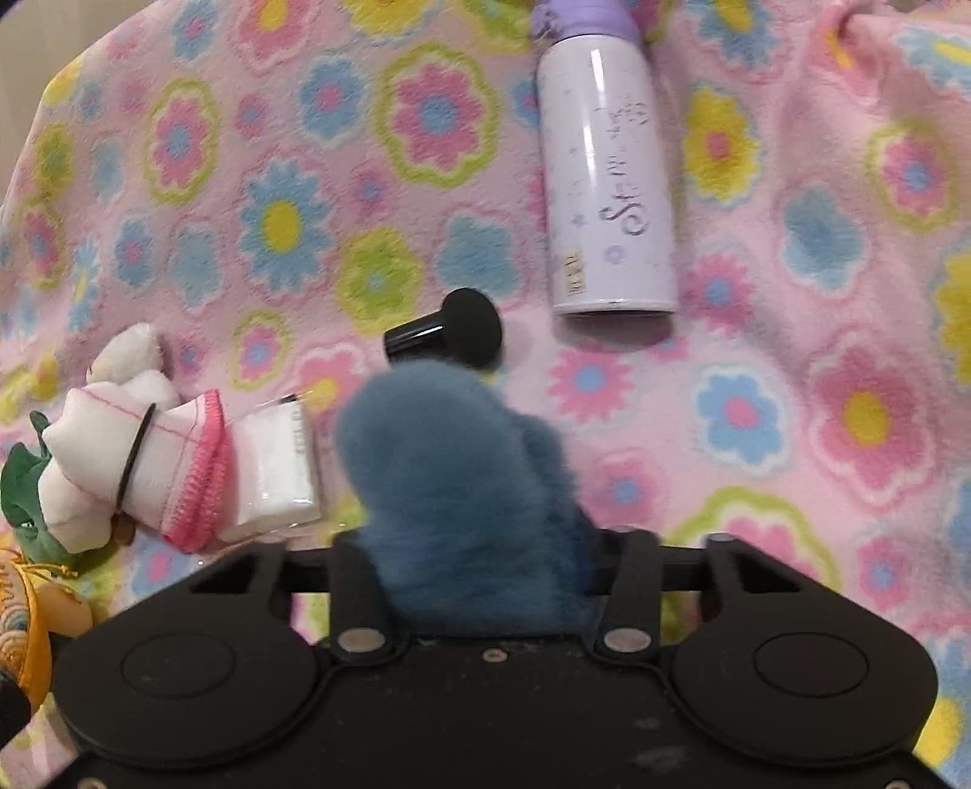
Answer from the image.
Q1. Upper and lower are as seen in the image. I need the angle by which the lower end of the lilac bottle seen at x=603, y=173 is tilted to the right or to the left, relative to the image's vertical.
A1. 6 degrees right

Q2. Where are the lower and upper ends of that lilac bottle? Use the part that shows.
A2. x=613, y=315 and x=584, y=34

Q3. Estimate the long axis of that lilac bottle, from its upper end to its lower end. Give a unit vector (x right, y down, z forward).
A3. x=0.04, y=1.00, z=0.07

